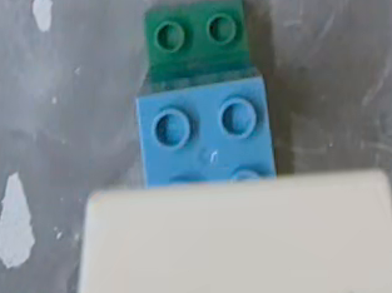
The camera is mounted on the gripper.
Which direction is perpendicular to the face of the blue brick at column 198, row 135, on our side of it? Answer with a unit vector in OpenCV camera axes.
(0.03, 0.30, -0.95)
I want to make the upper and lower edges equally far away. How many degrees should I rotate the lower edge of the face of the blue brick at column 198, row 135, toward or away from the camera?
Turn it toward the camera by 17°
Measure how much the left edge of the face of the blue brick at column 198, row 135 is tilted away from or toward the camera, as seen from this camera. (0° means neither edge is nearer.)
Toward by 2°
